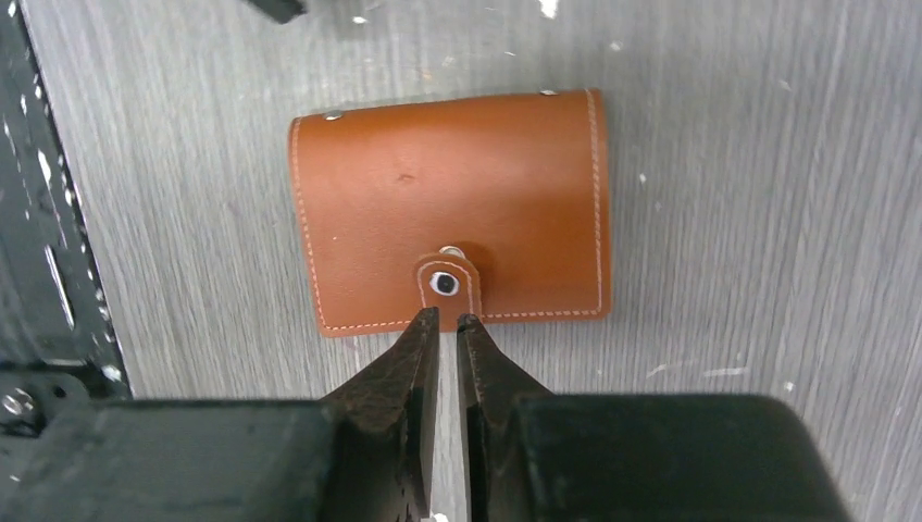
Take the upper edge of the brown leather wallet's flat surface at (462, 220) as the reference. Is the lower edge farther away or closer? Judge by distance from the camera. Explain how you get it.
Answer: Normal (right, down, forward): (-0.14, 0.24, -0.96)
Result: Farther away
